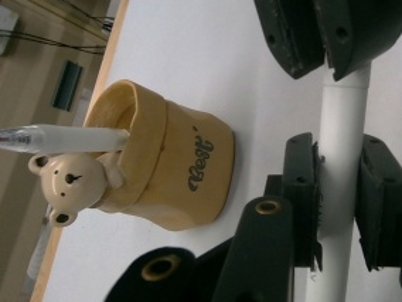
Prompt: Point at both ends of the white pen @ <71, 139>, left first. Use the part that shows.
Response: <0, 138> and <128, 140>

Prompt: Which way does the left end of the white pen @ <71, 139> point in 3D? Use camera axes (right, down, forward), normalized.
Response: [-0.37, 0.02, -0.93]

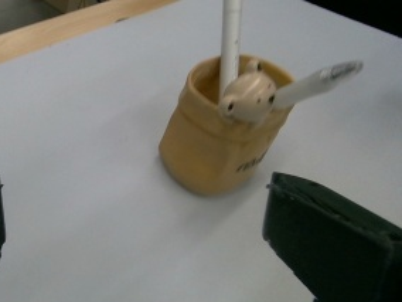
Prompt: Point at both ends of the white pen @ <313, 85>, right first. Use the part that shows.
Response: <362, 64> and <272, 103>

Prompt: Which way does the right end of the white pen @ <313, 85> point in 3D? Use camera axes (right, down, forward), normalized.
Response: [0.53, -0.18, -0.83]

